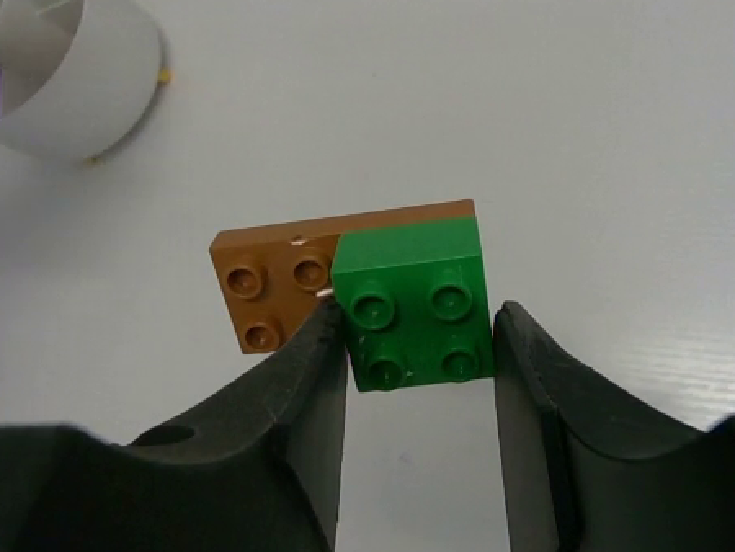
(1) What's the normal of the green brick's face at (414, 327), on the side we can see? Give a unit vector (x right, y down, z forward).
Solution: x=-0.10, y=0.41, z=-0.91
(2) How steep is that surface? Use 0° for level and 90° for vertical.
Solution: 39 degrees
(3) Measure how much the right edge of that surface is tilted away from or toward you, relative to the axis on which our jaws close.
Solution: 1 degree toward
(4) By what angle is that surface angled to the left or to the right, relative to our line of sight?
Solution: 2 degrees left
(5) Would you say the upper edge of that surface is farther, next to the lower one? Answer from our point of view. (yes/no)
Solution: no
